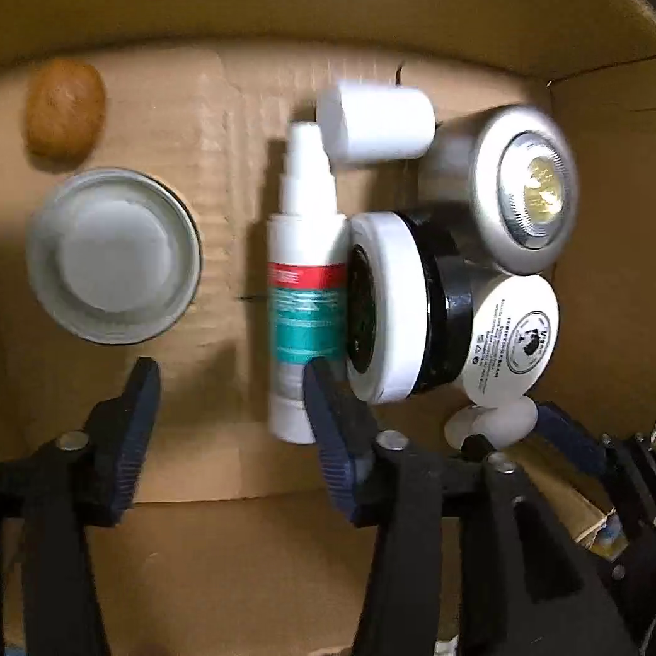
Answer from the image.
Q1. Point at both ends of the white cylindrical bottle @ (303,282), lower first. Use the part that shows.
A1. (285,442) and (312,122)

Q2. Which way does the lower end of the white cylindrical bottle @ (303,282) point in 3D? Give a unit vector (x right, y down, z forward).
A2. [-0.11, 0.95, 0.31]

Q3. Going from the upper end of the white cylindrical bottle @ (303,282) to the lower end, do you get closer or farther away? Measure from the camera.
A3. Farther away.

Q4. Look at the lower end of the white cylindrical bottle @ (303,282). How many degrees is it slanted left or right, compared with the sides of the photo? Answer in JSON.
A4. {"direction": "left", "degrees": 5}

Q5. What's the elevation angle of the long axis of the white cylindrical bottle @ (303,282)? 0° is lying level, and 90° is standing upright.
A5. 1°.

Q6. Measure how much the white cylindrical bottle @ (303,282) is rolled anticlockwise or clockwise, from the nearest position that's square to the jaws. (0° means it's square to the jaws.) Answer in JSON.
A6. {"direction": "clockwise", "degrees": 2}

